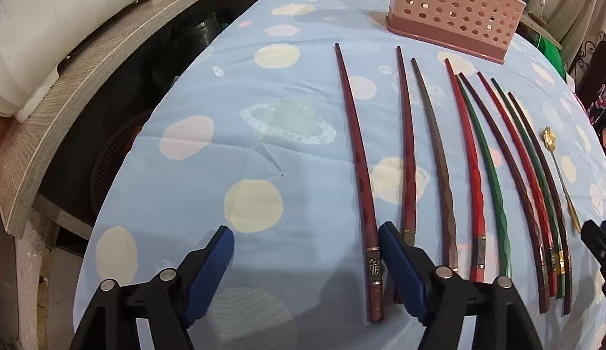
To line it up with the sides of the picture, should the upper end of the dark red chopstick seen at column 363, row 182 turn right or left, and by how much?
Turn it 8° right

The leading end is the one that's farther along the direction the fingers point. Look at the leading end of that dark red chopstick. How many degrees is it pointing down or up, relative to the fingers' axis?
42° up

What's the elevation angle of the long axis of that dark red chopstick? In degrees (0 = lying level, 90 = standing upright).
0°

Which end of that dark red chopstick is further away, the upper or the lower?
The upper end

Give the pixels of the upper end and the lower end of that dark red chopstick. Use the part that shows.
column 336, row 43 and column 376, row 322

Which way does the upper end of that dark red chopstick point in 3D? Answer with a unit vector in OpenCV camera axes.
(-0.01, -0.87, 0.49)

